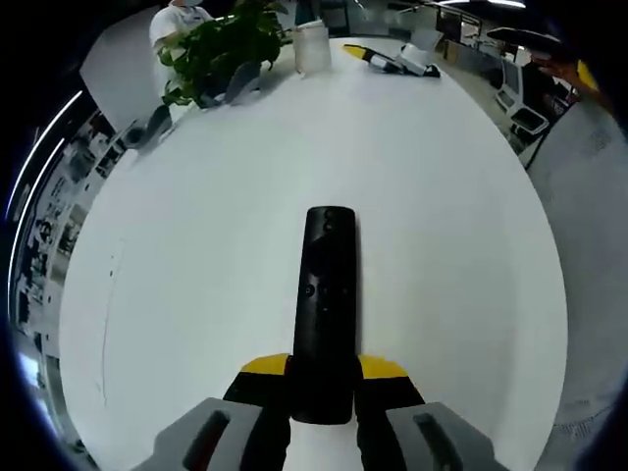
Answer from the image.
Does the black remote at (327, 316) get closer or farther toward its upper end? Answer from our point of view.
Farther
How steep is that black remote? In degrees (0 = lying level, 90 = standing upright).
3 degrees
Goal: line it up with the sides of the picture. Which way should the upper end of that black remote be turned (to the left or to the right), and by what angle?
Turn it to the left by 3 degrees
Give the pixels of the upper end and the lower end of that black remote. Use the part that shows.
(332, 207) and (321, 424)
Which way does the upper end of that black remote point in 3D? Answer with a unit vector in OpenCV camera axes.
(0.07, -0.86, 0.51)
